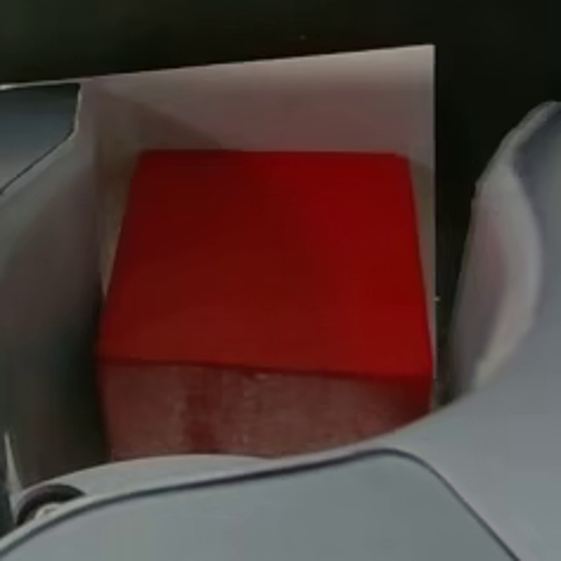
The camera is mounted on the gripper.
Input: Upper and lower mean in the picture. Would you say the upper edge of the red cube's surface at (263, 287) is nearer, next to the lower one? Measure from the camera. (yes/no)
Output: No
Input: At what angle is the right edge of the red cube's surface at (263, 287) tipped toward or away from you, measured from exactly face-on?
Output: 1 degree toward
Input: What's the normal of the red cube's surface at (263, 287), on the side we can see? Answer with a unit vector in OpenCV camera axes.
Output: (0.00, -0.66, -0.75)
